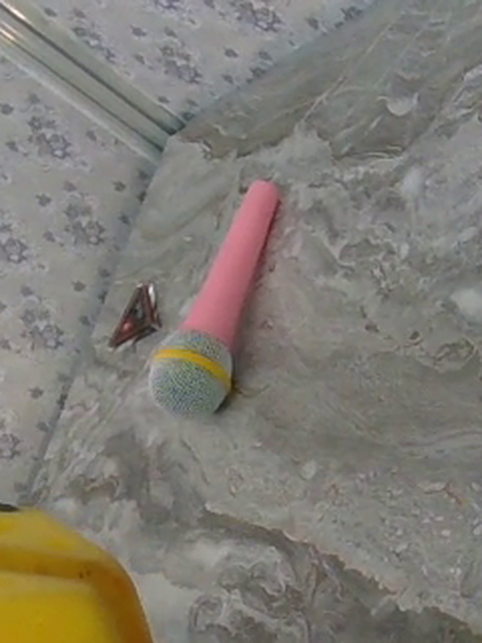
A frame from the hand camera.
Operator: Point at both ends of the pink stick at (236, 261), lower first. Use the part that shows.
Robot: (204, 336) and (270, 182)
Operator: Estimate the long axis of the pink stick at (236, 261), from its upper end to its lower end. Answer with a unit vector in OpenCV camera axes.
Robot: (-0.32, 0.77, -0.55)
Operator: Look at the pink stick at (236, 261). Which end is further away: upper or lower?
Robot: upper
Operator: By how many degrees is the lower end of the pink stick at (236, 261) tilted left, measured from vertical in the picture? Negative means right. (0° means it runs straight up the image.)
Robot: 23
